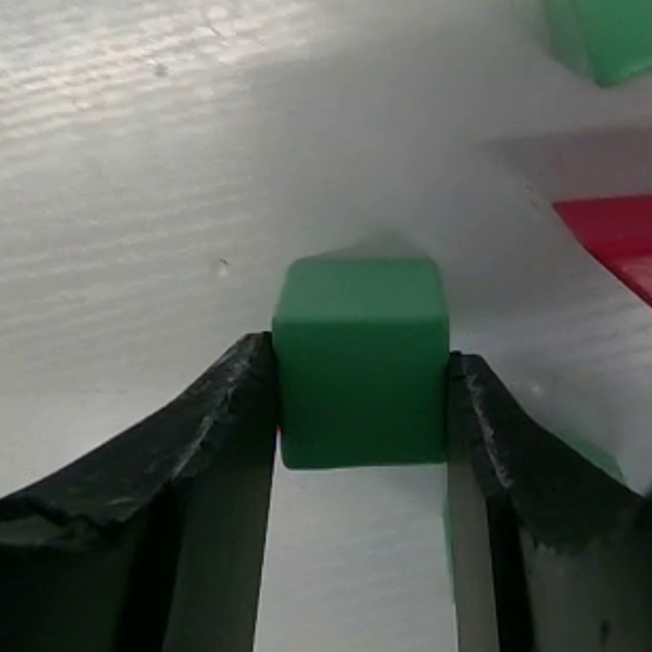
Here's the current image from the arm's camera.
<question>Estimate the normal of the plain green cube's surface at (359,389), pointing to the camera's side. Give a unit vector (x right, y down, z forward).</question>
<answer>[-0.05, 0.42, -0.91]</answer>
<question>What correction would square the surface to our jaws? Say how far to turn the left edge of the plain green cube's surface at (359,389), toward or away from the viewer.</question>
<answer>Turn it 2 deg away from the viewer.</answer>
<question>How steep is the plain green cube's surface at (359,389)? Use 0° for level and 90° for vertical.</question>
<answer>2 deg.</answer>
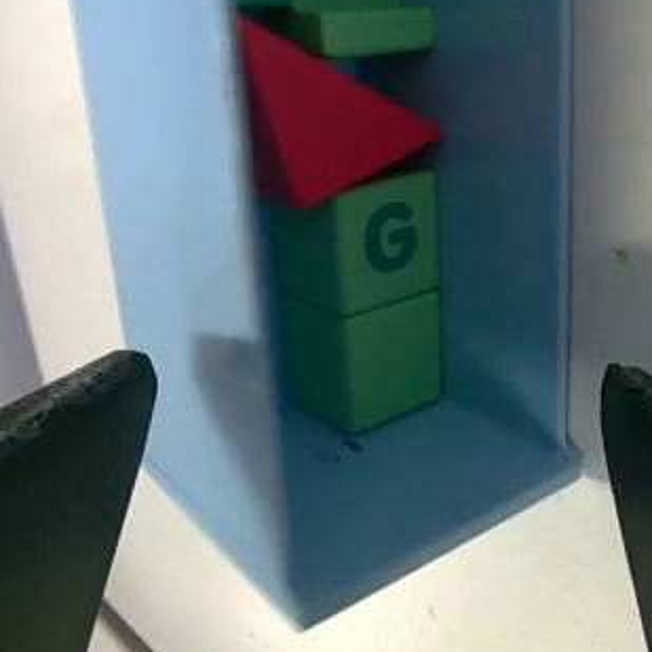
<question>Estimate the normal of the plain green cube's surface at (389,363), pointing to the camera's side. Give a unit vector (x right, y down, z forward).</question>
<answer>[0.55, 0.21, -0.81]</answer>
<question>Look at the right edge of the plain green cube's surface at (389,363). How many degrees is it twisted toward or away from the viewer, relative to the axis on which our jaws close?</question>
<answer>39 deg away.</answer>
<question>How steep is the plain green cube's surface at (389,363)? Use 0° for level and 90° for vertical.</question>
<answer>90 deg.</answer>
